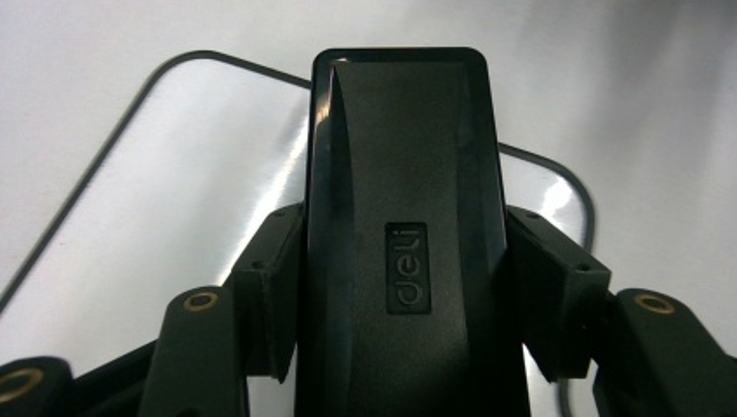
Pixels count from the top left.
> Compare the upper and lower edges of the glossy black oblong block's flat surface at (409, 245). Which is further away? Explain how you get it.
Normal (right, down, forward): x=0.01, y=-0.30, z=-0.95
Result: upper
